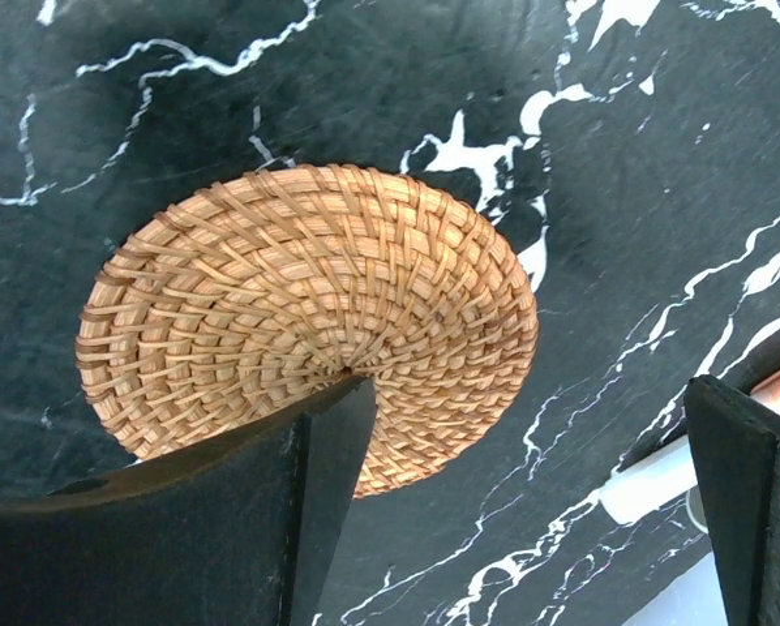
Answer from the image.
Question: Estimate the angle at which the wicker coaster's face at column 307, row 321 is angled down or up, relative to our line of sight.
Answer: 33° down.

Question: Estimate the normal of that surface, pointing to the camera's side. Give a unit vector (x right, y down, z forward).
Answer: (0.09, 0.53, -0.84)

